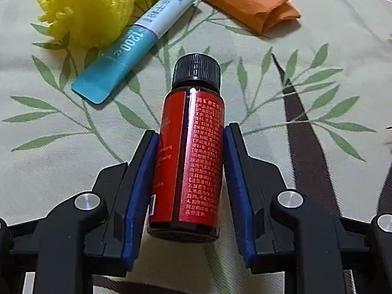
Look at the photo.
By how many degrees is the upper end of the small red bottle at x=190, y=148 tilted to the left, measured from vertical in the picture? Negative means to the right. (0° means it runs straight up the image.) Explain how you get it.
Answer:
Ends: upper x=200, y=53; lower x=179, y=241
Result: -6
